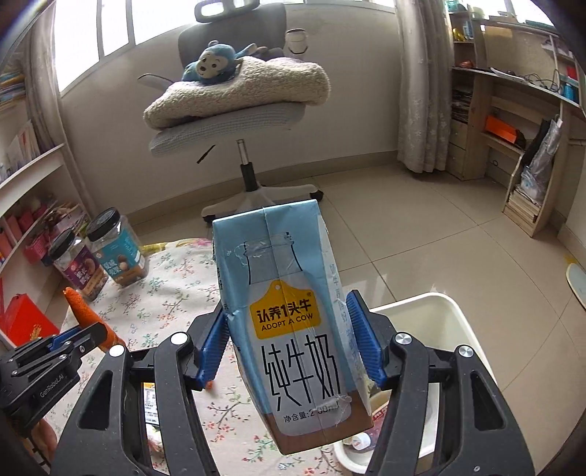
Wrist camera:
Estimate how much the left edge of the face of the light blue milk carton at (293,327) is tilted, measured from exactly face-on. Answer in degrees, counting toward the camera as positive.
5

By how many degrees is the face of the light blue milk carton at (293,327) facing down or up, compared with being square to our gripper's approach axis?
32 deg up

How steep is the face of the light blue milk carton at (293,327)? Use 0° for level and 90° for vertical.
36 deg

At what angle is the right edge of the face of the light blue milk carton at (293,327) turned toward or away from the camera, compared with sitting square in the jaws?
5 deg away

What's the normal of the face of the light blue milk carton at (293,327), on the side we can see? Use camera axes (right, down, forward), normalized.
(0.09, -0.30, -0.95)

